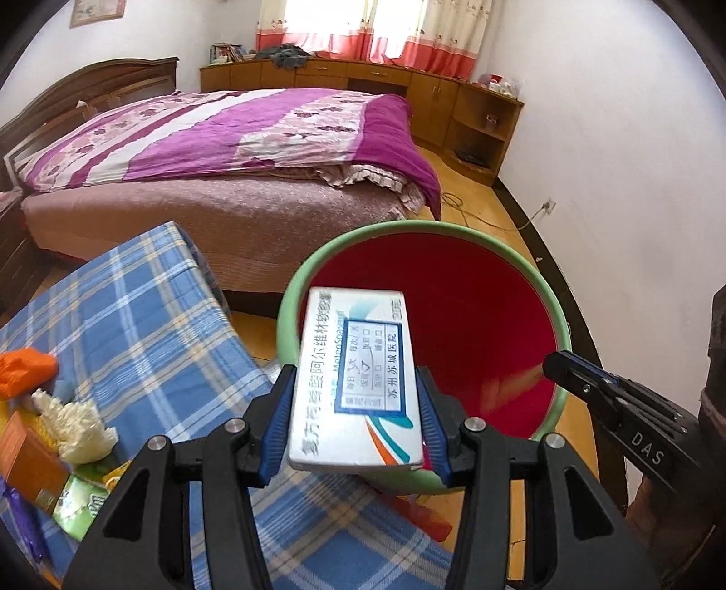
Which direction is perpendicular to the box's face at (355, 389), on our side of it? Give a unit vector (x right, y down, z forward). (0.10, -0.65, -0.75)
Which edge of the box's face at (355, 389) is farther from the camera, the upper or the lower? The upper edge
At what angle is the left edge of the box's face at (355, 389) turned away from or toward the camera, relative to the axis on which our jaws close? 5° toward the camera
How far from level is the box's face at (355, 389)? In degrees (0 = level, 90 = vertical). 3°
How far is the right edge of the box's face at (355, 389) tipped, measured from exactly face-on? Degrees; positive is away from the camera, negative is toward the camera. 5
